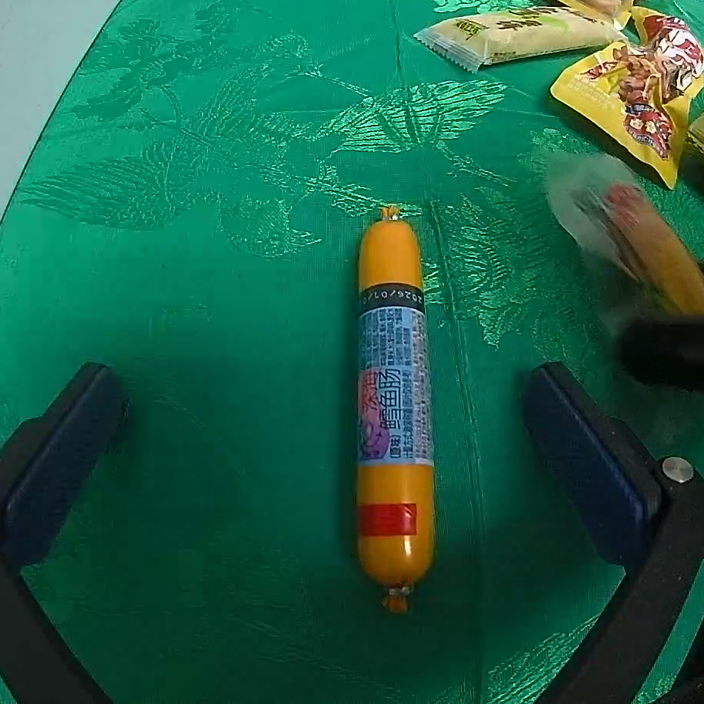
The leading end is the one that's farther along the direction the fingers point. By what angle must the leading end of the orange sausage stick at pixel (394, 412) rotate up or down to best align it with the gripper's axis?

turn it down by 40°

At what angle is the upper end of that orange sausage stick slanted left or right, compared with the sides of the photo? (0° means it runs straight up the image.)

left by 1°

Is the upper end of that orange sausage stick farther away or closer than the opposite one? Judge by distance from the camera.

farther away

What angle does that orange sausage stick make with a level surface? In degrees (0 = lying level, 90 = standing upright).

1°

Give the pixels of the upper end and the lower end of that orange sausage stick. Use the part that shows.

(386, 207) and (391, 613)

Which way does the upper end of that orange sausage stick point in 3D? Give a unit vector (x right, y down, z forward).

[0.01, -0.94, 0.35]

